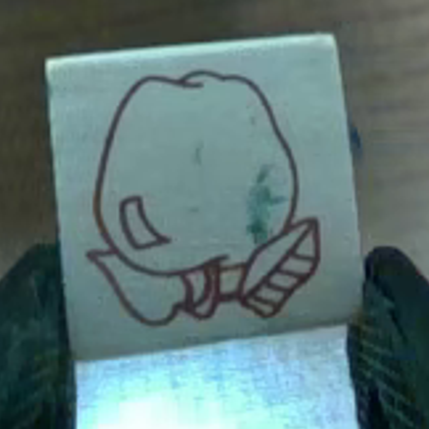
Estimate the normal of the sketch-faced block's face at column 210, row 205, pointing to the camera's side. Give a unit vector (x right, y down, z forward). (0.15, 0.09, -0.98)
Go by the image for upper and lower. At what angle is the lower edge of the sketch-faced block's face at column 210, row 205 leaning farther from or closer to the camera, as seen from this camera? 5 degrees farther from the camera
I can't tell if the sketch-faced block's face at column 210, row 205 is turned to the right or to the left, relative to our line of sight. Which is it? to the right
